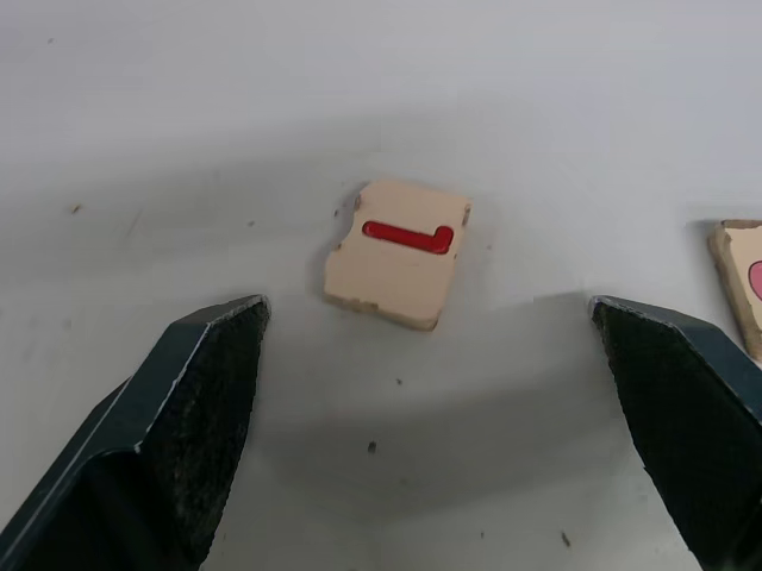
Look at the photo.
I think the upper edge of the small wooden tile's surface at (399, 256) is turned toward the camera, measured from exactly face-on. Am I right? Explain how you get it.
Normal (right, down, forward): [0.03, -0.44, -0.90]
Result: no
